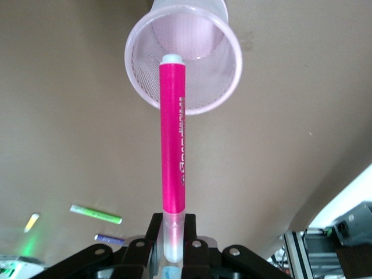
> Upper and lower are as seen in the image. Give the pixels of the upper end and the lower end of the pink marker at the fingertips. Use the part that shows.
(x=171, y=54) and (x=174, y=262)
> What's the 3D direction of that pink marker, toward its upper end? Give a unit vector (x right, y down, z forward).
[0.00, -0.97, -0.25]
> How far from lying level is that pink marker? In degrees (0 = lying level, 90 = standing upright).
32°
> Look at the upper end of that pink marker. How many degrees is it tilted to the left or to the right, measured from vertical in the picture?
1° to the left
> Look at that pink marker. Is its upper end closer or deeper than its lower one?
Closer
